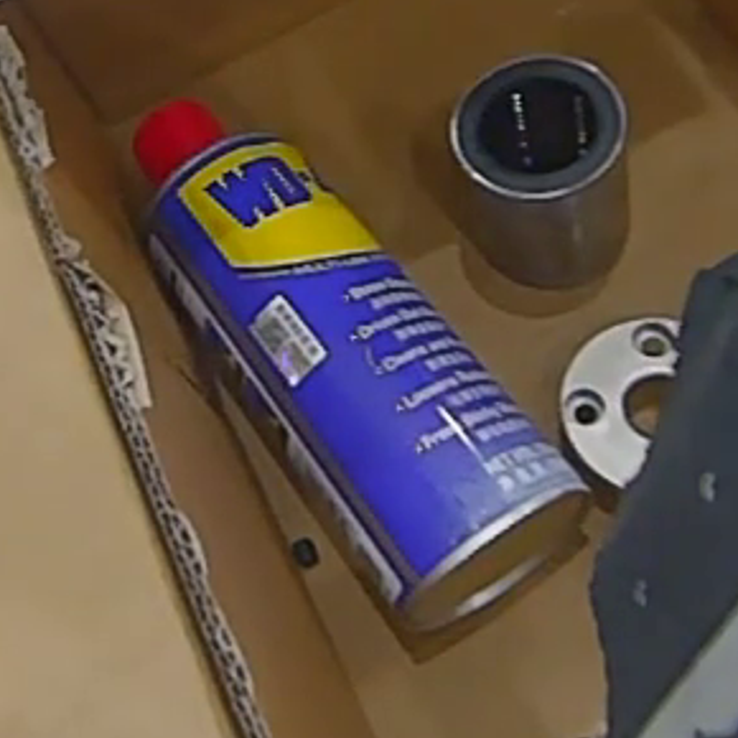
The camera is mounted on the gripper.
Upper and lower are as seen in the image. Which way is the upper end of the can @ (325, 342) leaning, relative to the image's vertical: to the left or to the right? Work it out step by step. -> Ends: upper (158, 109); lower (505, 597)
Result: to the left
